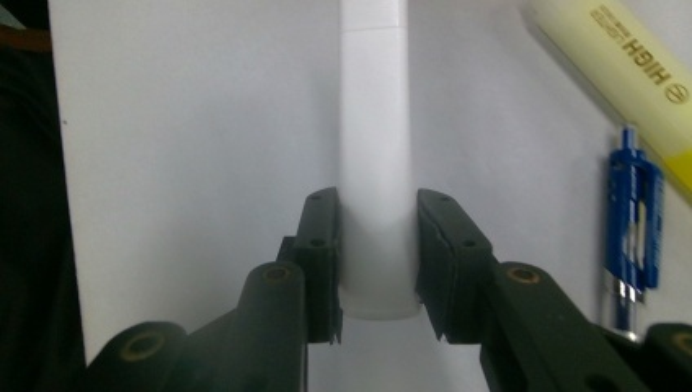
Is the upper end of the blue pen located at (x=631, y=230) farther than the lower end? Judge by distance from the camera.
yes
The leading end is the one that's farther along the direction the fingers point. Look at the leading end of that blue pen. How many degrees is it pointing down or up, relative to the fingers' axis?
up by 63 degrees
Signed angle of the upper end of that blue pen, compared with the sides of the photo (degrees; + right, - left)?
3
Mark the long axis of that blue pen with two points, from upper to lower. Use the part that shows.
(x=636, y=125) and (x=626, y=337)
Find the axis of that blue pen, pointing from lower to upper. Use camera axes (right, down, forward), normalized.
(0.18, -0.97, 0.16)
